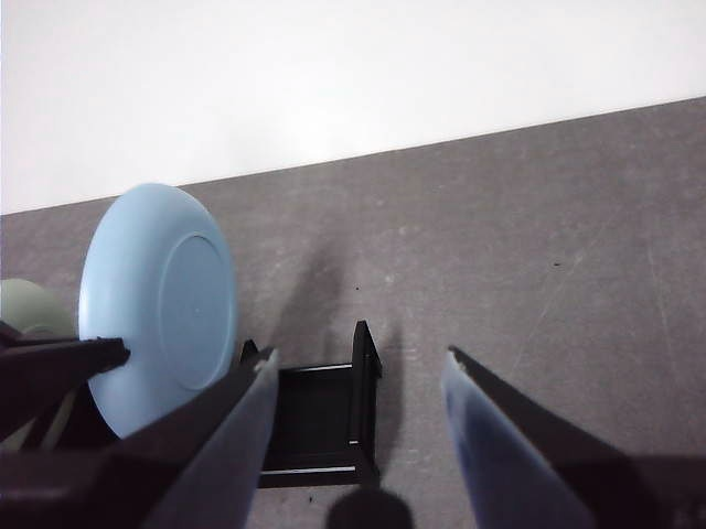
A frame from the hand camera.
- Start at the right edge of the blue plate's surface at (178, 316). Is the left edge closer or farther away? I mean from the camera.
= closer
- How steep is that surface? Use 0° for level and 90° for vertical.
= 87 deg
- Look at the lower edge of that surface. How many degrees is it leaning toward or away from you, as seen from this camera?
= toward me by 8 deg
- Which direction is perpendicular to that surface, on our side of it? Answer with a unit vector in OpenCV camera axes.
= [0.96, -0.12, -0.26]
